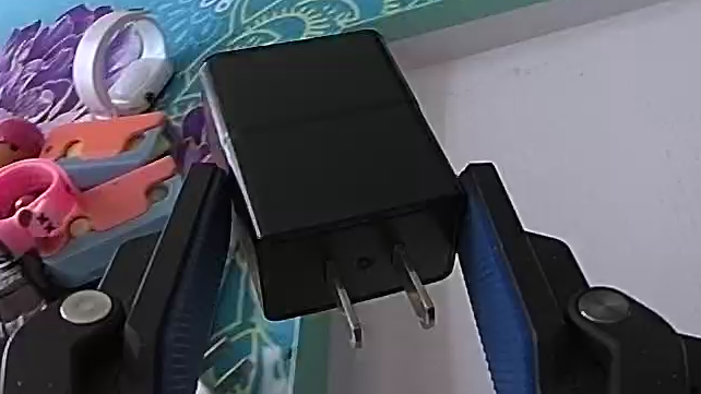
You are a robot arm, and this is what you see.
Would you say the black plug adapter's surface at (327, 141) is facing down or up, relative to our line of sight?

up

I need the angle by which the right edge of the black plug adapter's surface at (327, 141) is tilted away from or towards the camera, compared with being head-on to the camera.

3 deg towards

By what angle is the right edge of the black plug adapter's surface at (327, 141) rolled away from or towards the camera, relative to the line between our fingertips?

2 deg towards

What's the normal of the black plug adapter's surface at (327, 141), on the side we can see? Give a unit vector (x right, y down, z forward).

(-0.01, -0.62, -0.78)

